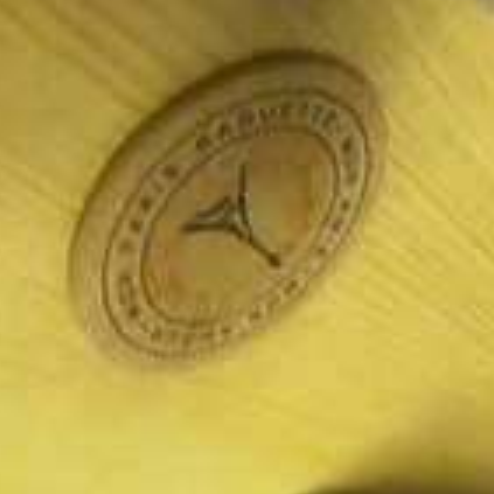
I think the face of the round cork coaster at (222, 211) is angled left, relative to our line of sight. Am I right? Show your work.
Normal (right, down, forward): [0.62, 0.41, -0.68]
Result: Nope
